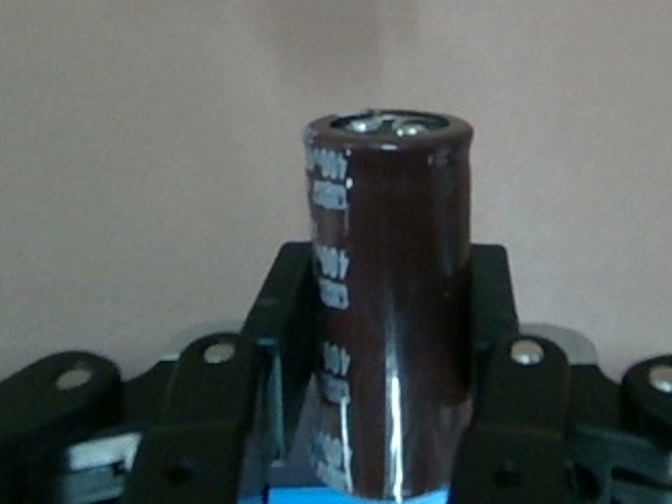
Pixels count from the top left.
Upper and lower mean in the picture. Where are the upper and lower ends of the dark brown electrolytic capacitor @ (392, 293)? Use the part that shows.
(388, 110) and (396, 503)
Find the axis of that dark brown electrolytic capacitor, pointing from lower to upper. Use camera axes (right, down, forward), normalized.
(-0.04, -0.94, -0.33)
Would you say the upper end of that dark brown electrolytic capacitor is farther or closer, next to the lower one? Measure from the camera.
closer
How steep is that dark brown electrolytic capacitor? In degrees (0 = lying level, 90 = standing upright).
7°
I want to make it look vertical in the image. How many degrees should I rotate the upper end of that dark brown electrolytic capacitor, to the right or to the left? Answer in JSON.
{"turn": "right", "degrees": 1}
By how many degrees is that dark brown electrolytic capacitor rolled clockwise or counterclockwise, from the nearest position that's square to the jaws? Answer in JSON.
{"direction": "none", "degrees": 0}
